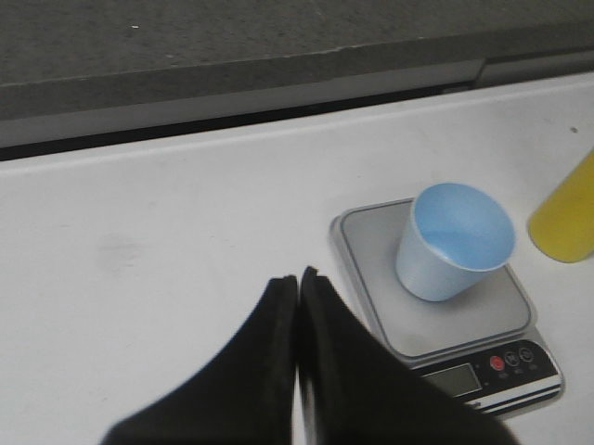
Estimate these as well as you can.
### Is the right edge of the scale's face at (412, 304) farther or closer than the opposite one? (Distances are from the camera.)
farther

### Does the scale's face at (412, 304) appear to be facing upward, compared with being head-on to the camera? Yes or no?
yes

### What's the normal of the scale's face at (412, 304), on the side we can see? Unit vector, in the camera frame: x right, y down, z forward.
[0.10, -0.52, -0.85]

